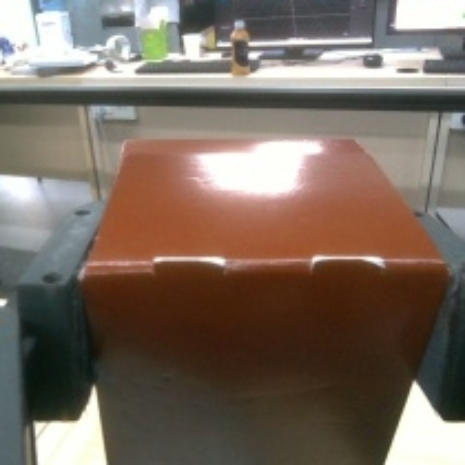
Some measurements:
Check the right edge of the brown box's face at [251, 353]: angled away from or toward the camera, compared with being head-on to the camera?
away from the camera
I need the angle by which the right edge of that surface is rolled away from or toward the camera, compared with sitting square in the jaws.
away from the camera by 1°
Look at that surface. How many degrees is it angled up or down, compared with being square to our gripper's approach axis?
down by 10°
